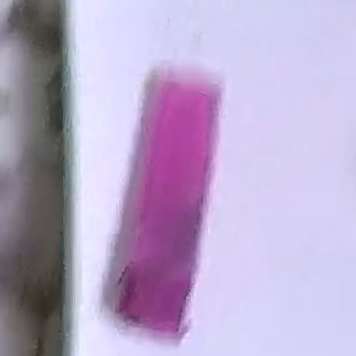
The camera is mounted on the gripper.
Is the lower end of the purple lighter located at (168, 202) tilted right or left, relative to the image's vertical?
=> left
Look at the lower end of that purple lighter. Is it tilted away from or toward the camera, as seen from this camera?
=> toward
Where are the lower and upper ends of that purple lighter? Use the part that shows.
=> (144, 331) and (185, 71)
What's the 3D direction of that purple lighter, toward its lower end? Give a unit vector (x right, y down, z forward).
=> [-0.13, 0.86, -0.50]
